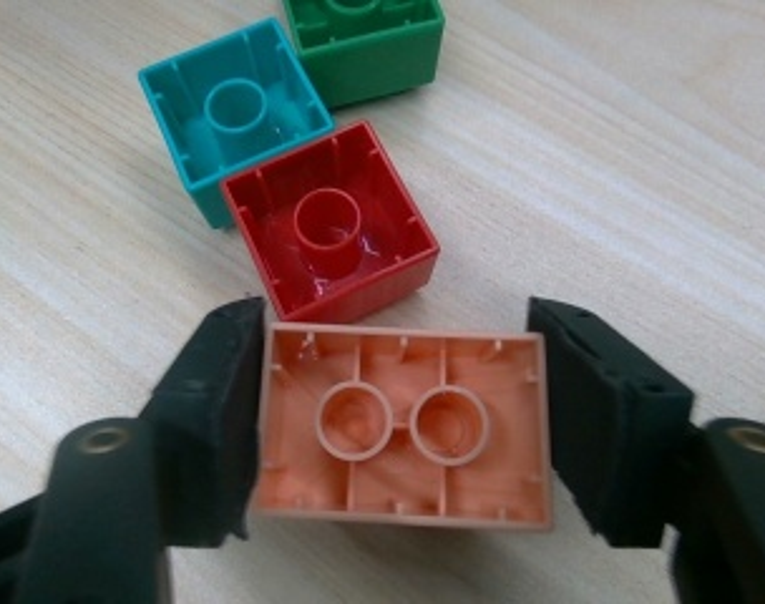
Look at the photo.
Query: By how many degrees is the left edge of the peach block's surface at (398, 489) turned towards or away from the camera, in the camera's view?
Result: 4° towards the camera
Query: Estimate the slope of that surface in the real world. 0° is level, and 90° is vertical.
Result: 2°
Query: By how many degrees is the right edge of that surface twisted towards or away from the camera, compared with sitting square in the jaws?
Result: 1° towards the camera
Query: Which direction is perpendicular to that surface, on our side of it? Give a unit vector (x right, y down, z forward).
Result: (0.04, -0.33, -0.94)
